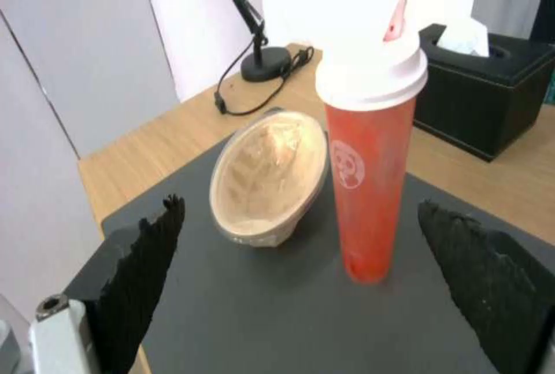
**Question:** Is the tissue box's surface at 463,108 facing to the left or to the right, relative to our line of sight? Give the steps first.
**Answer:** Normal (right, down, forward): [-0.81, 0.44, -0.38]
Result: left

